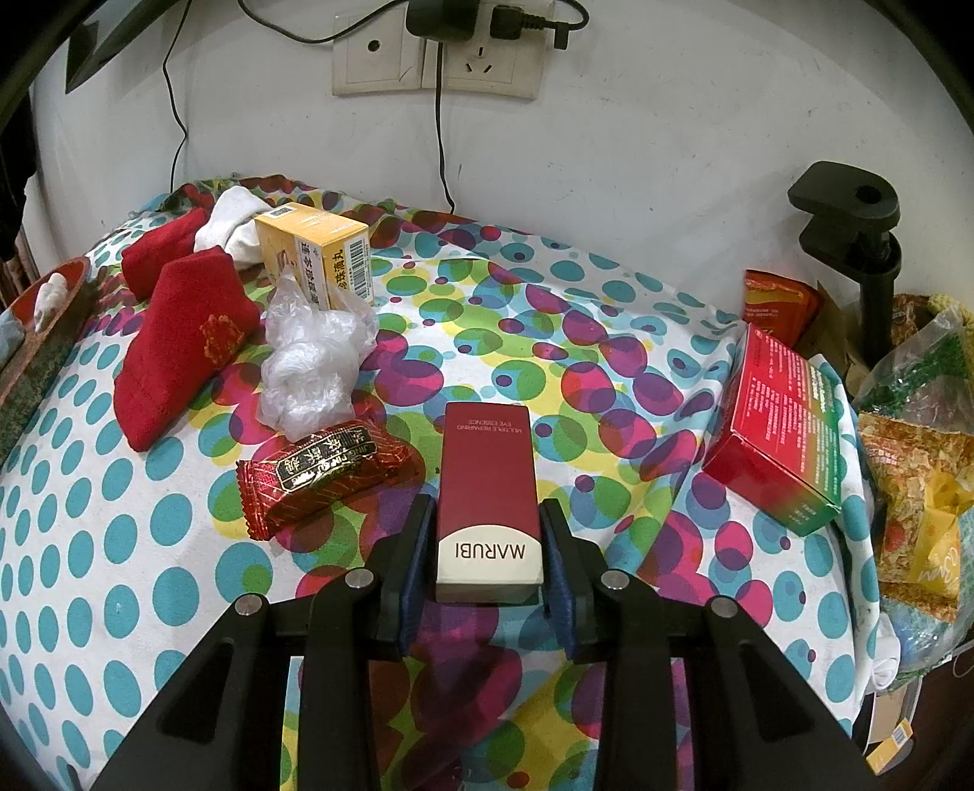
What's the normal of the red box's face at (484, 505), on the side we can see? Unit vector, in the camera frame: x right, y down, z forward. (0.05, -0.65, -0.76)
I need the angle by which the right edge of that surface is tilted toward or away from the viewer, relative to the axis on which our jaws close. 3° away
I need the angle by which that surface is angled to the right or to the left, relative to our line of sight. 3° right
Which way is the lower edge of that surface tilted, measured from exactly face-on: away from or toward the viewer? toward
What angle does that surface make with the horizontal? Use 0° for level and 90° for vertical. 3°
